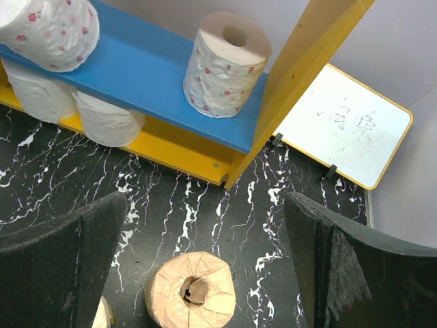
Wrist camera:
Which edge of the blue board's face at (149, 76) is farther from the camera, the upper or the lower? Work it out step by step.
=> Normal (right, down, forward): (0.28, -0.48, -0.83)
Result: Upper.
